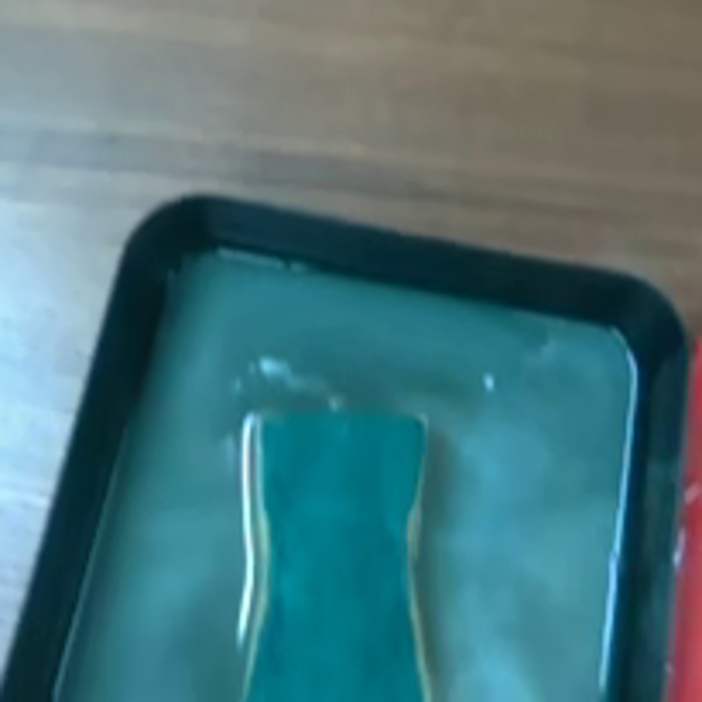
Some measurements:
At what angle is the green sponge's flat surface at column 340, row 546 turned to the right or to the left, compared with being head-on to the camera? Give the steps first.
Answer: Normal (right, down, forward): x=-0.01, y=-0.18, z=-0.98
Result: To the left by 1 deg
